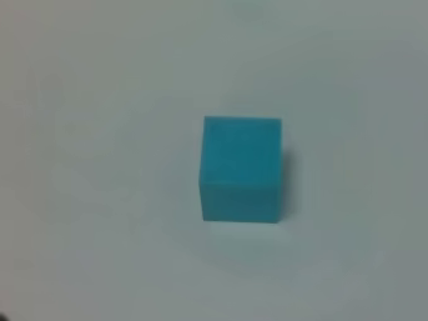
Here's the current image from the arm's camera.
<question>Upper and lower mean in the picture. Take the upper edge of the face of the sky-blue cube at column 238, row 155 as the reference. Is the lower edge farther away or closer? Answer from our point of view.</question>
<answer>closer</answer>
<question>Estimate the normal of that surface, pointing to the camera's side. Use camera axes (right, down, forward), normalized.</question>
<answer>[-0.01, -0.54, -0.84]</answer>
